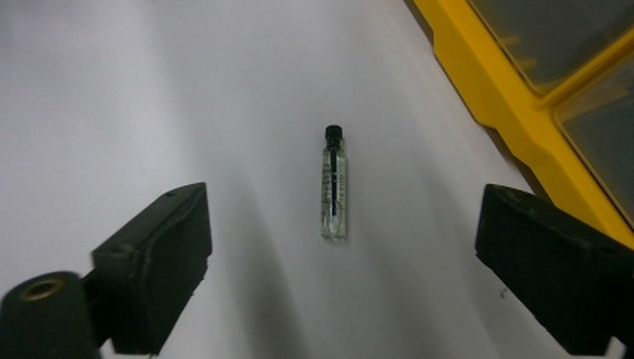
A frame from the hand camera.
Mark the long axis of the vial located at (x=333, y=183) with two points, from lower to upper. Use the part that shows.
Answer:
(x=333, y=241) and (x=334, y=126)
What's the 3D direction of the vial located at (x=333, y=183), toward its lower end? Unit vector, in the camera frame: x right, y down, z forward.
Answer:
(-0.02, 0.95, -0.30)
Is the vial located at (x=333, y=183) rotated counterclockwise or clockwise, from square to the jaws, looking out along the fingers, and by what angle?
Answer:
2 deg clockwise
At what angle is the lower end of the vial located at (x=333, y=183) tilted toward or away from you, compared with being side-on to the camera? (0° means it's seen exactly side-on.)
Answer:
17 deg toward me
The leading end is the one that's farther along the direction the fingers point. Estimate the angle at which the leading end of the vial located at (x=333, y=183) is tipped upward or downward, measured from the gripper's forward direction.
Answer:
55 deg upward
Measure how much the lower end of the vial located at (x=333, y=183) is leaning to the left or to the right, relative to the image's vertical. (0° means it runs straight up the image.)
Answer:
1 deg to the left
